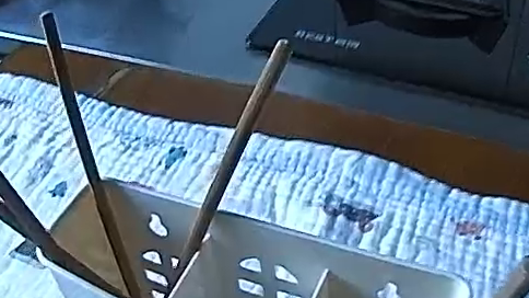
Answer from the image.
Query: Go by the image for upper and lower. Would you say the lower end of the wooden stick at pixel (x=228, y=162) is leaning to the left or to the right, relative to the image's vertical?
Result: to the left
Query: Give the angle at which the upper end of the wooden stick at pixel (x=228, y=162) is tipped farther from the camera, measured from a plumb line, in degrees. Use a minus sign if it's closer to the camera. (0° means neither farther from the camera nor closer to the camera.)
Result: 5
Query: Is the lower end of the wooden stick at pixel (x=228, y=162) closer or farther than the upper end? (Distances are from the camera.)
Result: farther
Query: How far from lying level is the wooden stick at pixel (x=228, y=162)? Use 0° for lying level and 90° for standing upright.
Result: 64°
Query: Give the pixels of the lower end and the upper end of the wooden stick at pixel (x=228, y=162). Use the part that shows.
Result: (x=174, y=286) and (x=286, y=40)
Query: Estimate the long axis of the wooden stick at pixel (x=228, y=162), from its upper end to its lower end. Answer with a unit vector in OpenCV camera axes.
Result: x=-0.38, y=0.78, z=0.49
